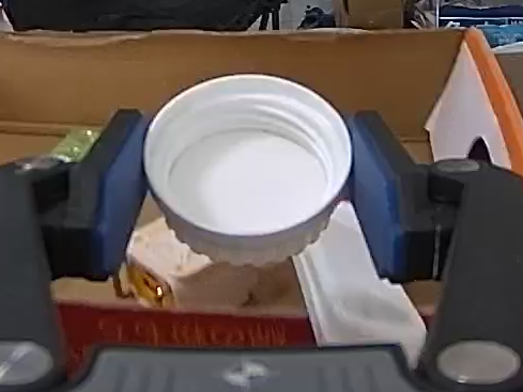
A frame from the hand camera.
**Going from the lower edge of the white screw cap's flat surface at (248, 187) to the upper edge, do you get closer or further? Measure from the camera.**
further

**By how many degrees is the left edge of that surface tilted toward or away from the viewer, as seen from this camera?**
1 degree away

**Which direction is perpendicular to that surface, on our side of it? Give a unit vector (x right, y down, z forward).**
x=-0.01, y=-0.62, z=-0.78

